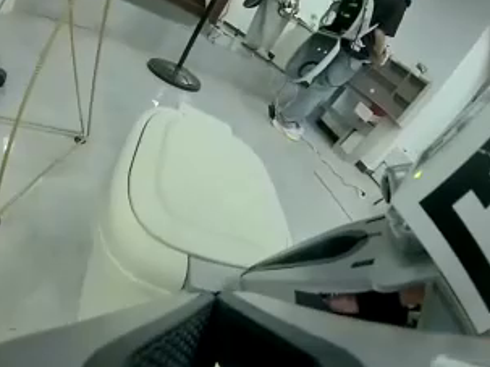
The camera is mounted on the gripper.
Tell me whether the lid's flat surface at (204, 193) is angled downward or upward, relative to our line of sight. upward
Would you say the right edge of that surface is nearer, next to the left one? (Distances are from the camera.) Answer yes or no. no
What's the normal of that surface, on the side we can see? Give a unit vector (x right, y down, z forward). (0.60, -0.66, -0.46)
